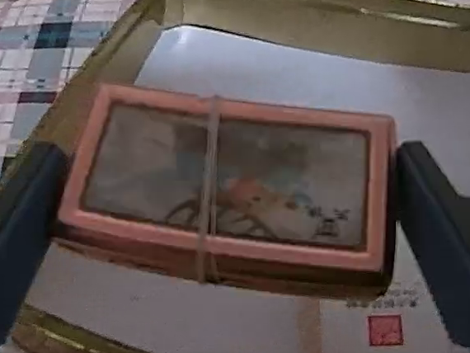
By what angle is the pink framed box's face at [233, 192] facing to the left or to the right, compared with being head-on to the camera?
0°
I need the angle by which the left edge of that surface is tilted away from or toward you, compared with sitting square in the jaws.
Away by 1°
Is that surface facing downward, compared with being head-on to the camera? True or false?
False
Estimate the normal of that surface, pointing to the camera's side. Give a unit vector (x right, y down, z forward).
(0.01, -0.38, -0.93)
